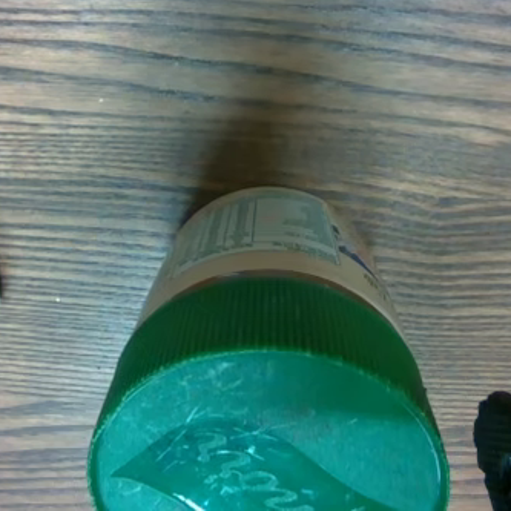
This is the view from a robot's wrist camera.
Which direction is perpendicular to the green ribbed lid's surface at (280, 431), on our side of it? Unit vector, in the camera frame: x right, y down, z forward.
x=-0.03, y=0.22, z=-0.97

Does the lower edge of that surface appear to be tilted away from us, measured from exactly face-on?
yes

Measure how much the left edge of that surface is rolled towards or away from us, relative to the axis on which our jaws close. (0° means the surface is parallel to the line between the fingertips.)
3 deg away from us

